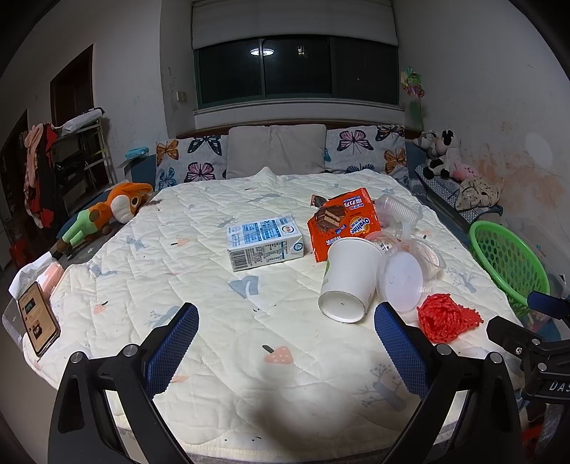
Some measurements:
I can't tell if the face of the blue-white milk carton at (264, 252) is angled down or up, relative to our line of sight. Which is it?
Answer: down
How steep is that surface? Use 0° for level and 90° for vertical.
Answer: 90 degrees
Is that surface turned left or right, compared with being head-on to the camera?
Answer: right
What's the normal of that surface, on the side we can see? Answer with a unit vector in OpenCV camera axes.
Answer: [0.25, 0.51, -0.82]
